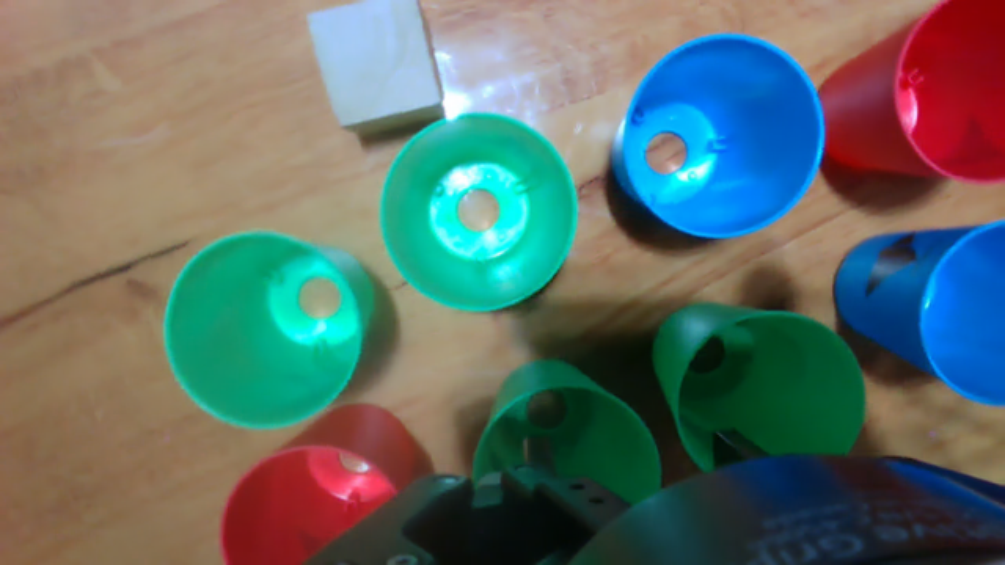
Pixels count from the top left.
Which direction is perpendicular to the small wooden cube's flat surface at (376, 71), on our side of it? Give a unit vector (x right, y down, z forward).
(0.00, 0.14, -0.99)
